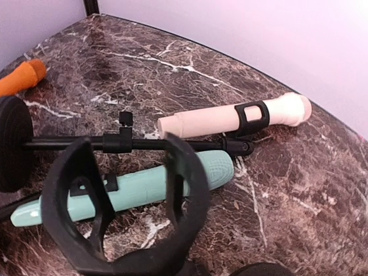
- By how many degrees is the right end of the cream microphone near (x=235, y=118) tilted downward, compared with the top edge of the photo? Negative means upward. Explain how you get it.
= Ends: right (x=311, y=108); left (x=158, y=130)
Result: -8
